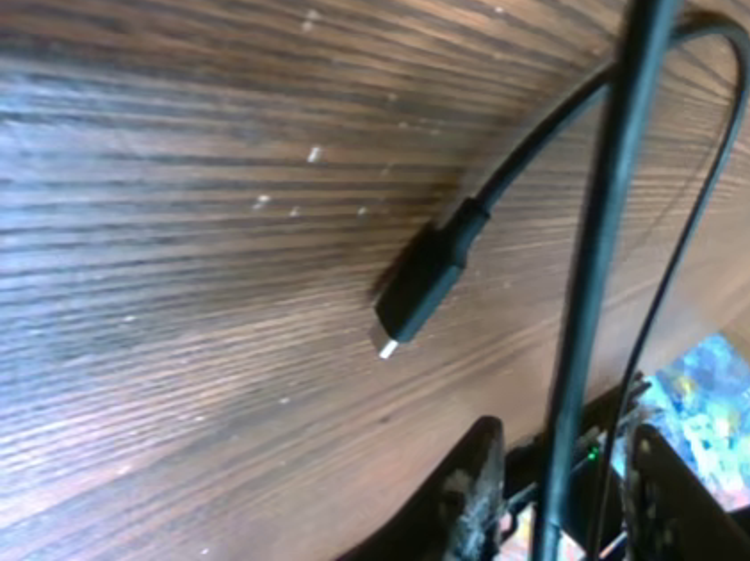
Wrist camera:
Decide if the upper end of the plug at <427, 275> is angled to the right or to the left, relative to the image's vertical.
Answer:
to the right
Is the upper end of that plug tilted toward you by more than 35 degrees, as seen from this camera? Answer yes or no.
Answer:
no
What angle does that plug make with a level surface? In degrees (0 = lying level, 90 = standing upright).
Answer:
7 degrees
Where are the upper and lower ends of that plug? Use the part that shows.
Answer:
<478, 202> and <373, 352>
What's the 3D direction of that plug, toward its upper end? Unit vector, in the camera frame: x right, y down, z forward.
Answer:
(0.49, -0.76, -0.42)
